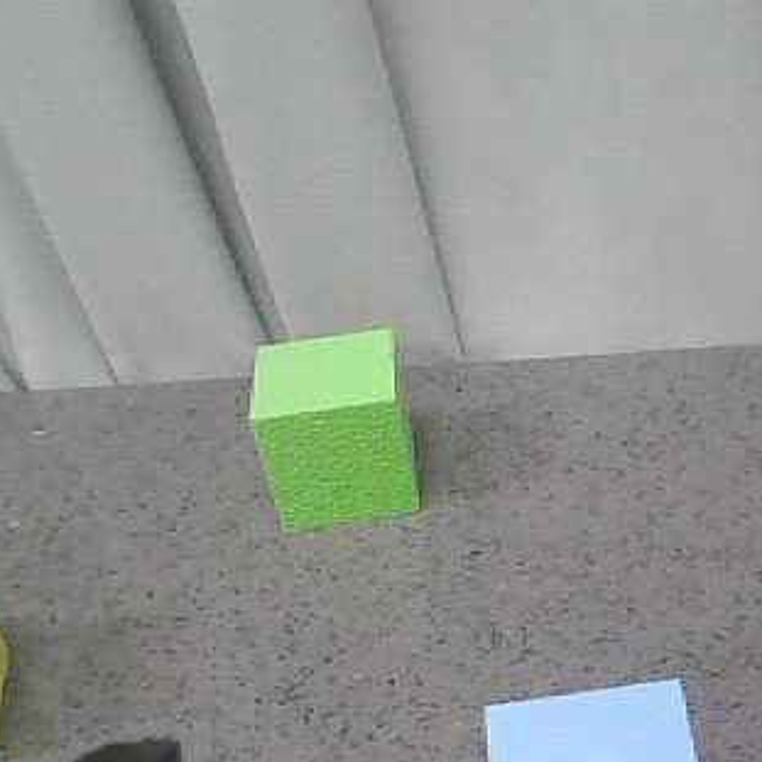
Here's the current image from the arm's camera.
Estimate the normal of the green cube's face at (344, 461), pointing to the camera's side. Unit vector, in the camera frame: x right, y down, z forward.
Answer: [0.03, 0.53, -0.85]
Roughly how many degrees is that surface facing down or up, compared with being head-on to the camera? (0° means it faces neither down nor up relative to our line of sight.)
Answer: down by 36 degrees
